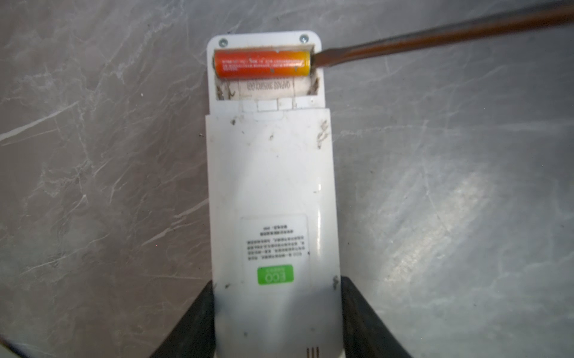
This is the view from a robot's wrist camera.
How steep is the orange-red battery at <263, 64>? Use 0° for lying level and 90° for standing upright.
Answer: 18°.
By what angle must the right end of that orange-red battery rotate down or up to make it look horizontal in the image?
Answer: Turn it up by 1°.
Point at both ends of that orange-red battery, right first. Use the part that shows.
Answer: <310, 65> and <213, 64>
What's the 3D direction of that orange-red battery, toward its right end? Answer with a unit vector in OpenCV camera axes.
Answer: (1.00, 0.00, 0.06)
